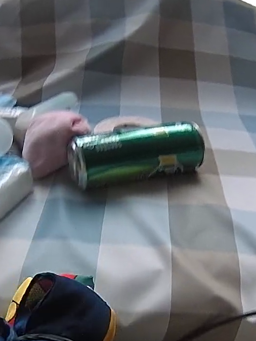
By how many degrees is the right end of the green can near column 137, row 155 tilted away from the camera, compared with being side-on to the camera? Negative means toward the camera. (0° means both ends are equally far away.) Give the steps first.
Ends: right column 205, row 145; left column 69, row 167
Axis, left to right (right, down, forward): [0.93, -0.18, 0.33]
Result: 22
